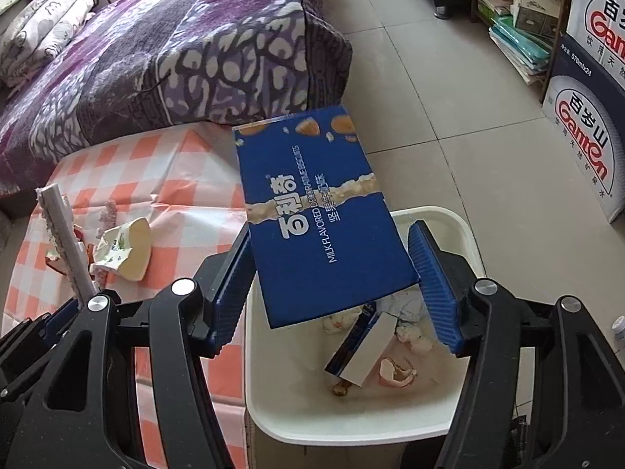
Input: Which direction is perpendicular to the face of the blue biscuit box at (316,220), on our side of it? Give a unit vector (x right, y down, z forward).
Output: x=-0.03, y=-0.31, z=-0.95
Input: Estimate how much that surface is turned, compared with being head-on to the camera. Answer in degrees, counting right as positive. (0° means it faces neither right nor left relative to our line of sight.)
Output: -1
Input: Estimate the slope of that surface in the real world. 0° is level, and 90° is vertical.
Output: 15°
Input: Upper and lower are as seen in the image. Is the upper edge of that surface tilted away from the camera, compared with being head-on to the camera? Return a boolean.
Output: true
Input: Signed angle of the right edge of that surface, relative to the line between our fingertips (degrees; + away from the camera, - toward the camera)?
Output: 2
